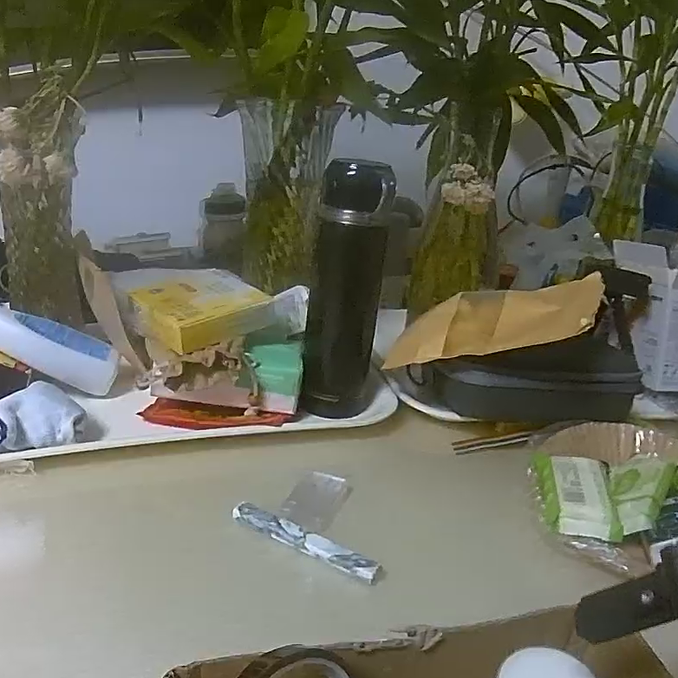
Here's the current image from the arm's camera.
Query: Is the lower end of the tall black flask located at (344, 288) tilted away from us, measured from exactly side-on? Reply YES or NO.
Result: YES
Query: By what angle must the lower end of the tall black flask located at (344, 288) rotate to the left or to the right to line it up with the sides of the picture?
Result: Turn it 6° right
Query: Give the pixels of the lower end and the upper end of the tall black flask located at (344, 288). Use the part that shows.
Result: (332, 418) and (358, 159)
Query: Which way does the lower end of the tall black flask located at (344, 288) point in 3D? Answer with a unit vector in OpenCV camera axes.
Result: [-0.08, 0.92, 0.38]
